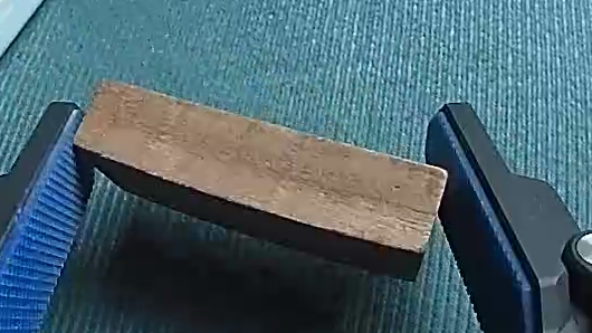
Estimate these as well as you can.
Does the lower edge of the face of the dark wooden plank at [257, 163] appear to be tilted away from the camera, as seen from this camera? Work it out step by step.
Normal (right, down, forward): [-0.14, -0.31, -0.94]
Result: No
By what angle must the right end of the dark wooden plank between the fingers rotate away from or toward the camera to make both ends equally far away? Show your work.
Ends: right [434, 229]; left [81, 118]
Axis, left to right (right, down, forward): [0.93, 0.28, -0.22]
Result: Turn it away from the camera by 17 degrees
